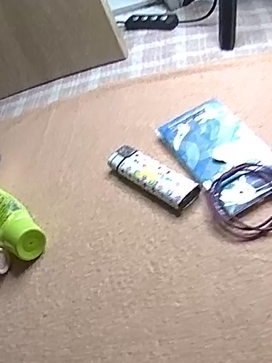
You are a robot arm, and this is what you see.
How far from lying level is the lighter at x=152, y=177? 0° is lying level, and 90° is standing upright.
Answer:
0 deg
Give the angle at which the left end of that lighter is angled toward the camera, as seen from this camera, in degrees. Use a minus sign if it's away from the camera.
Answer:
-41
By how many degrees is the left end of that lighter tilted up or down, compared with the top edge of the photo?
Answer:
up by 31 deg
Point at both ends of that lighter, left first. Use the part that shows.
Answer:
x=110, y=153 and x=193, y=202
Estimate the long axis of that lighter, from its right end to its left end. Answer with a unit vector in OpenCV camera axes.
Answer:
[-0.63, -0.40, 0.66]
